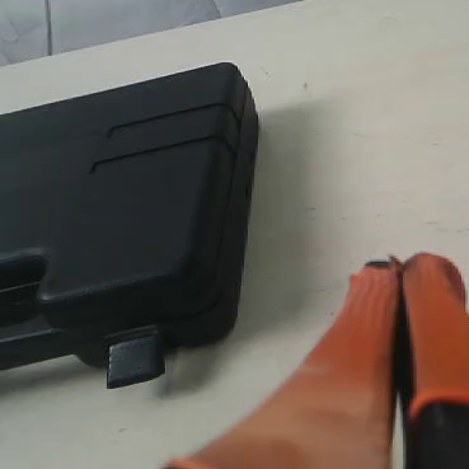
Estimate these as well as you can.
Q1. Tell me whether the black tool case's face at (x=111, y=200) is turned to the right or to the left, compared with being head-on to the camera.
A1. To the left.

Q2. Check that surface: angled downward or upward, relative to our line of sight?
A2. Upward.

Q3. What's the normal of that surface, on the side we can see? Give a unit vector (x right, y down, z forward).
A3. x=-0.36, y=-0.69, z=-0.63

